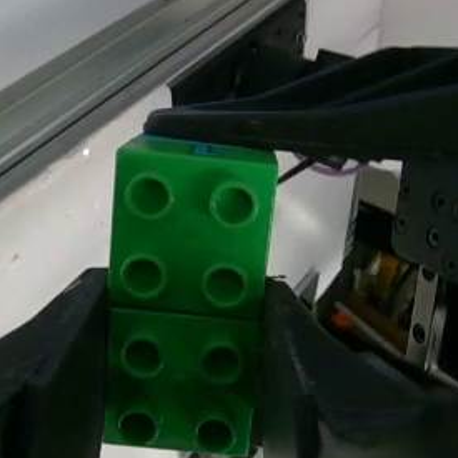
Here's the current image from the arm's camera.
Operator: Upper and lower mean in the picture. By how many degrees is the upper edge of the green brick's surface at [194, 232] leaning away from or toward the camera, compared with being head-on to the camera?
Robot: Toward by 12°
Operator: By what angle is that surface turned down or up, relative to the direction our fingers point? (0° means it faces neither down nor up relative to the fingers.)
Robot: Up by 40°
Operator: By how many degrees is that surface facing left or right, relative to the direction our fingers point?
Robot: Left by 1°
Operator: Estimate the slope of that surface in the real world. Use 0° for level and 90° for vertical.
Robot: 60°
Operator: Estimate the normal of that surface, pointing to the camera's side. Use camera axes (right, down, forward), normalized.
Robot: [0.01, 0.21, -0.98]
